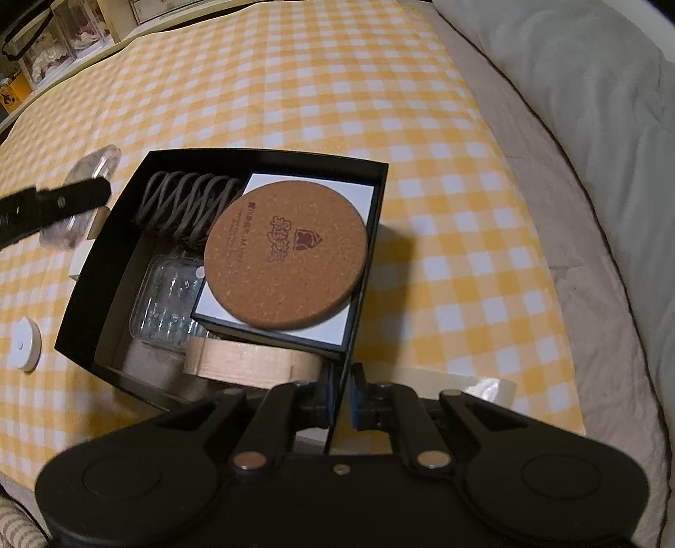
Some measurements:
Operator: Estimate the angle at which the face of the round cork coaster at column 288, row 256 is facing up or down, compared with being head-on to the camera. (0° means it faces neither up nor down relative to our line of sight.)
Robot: 28° up.
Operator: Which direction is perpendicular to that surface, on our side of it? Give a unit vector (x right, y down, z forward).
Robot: (-0.05, -0.41, -0.91)
